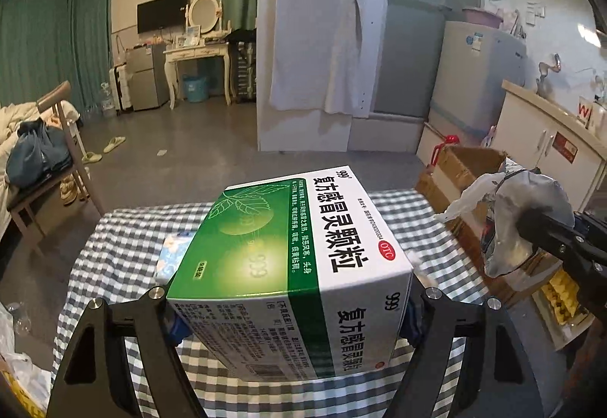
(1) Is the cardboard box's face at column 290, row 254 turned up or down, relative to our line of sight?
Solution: Up
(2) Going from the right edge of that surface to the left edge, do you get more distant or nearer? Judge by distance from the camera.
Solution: More distant
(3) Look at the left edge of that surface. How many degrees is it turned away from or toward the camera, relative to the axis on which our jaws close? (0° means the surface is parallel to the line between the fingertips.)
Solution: Away from the camera by 11 deg
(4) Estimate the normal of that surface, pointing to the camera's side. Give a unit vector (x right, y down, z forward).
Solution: [-0.16, -0.84, -0.53]
